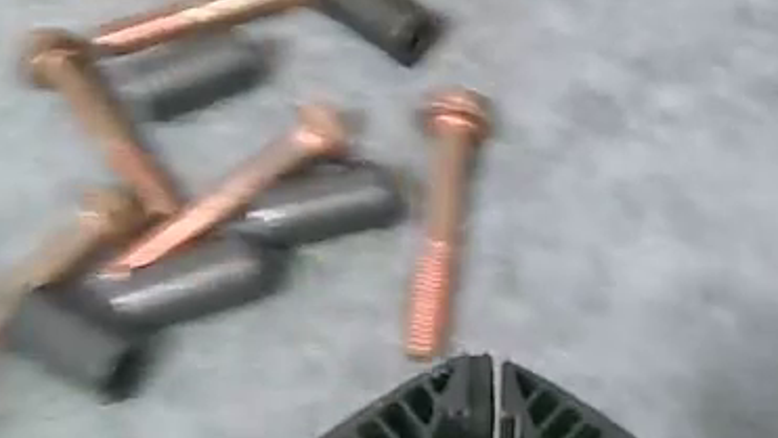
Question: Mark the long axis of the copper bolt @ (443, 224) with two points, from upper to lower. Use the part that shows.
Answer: (464, 89) and (423, 360)

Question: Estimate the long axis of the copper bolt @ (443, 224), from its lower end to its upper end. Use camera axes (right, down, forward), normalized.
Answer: [0.16, -0.91, 0.38]

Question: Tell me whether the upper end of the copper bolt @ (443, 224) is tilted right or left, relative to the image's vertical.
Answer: Right.

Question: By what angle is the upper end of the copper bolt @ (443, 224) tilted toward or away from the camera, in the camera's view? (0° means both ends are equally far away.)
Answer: 23° away from the camera.

